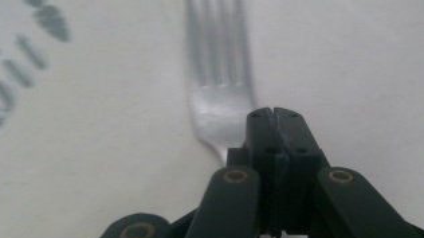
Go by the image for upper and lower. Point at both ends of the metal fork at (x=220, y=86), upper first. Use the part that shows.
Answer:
(x=216, y=0) and (x=225, y=162)
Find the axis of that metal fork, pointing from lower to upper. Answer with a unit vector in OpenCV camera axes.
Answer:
x=-0.04, y=-0.98, z=0.21
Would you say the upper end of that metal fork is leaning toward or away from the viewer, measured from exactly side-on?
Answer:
Away from the viewer.
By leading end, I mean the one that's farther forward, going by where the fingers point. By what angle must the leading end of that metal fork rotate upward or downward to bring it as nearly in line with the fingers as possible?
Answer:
Turn it 69 degrees downward.
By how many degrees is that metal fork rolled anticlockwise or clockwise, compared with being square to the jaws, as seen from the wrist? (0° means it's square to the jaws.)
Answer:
4 degrees anticlockwise.
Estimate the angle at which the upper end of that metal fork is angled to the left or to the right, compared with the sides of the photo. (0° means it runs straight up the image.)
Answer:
3 degrees to the left.
